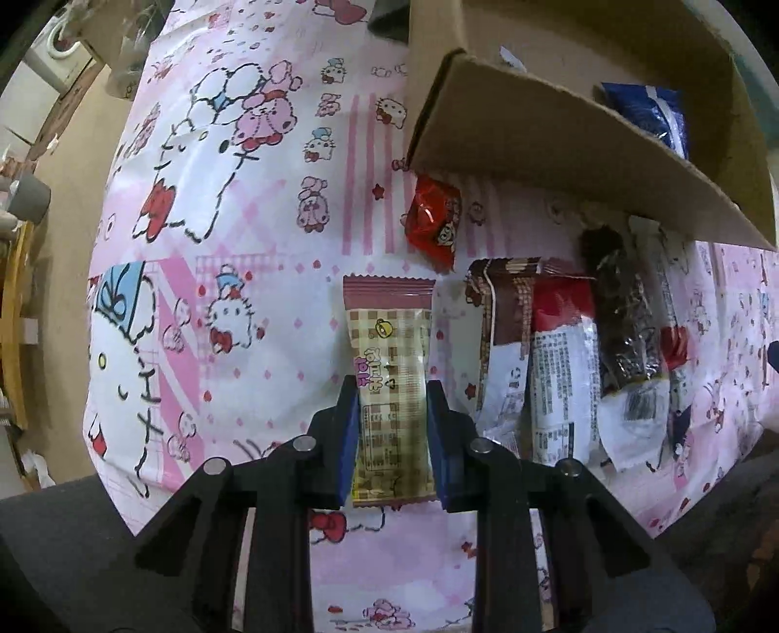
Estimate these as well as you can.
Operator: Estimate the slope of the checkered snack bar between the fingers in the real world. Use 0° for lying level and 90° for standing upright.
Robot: 1°
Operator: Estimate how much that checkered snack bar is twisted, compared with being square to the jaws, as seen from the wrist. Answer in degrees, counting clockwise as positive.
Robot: -1
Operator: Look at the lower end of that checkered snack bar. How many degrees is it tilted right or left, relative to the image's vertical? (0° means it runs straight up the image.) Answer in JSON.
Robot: {"direction": "none", "degrees": 0}
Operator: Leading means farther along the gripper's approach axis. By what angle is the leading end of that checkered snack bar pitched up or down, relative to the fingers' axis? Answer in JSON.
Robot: {"direction": "up", "degrees": 68}
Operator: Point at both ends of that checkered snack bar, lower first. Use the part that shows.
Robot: (x=390, y=505) and (x=389, y=275)
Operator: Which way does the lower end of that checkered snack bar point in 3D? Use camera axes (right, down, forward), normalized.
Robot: [0.00, 0.99, -0.11]
